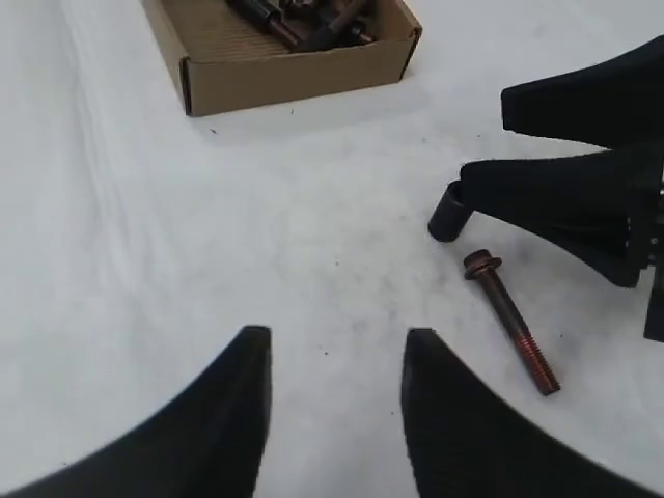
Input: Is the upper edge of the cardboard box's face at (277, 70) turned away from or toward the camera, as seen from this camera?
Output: toward the camera
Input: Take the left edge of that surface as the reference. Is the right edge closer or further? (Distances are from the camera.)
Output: further
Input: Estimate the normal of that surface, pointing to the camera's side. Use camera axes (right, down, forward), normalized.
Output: x=0.41, y=0.80, z=-0.44
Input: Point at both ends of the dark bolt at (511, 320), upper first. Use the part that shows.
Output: (475, 253) and (551, 393)
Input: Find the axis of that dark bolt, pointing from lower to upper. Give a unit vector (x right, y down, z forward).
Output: x=-0.33, y=-0.85, z=0.41
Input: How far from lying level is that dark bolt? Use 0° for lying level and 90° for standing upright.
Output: 3 deg
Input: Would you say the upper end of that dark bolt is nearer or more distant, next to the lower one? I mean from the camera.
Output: more distant
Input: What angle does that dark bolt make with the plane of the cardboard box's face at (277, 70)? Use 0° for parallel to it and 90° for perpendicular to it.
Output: 85 deg
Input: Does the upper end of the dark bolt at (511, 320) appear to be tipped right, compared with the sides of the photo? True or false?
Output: false
